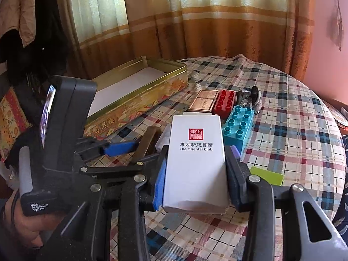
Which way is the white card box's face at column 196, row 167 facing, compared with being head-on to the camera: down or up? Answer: up
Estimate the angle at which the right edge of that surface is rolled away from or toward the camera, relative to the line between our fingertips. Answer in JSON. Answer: {"direction": "away", "degrees": 1}
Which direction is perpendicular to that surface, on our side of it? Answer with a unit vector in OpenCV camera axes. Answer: (-0.08, -0.62, -0.78)
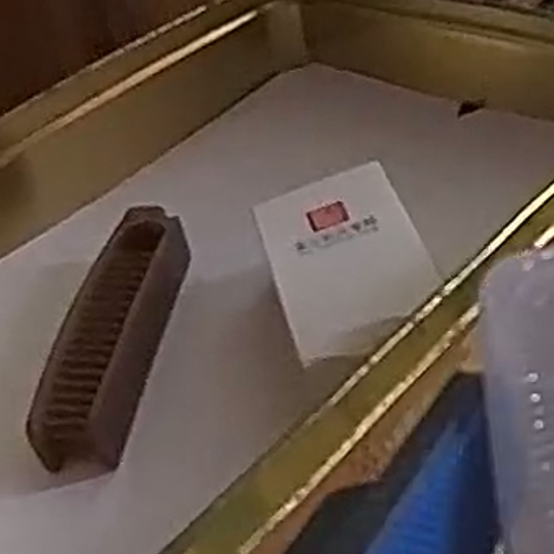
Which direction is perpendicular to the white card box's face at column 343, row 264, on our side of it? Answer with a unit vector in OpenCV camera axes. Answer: (-0.28, -0.78, -0.56)
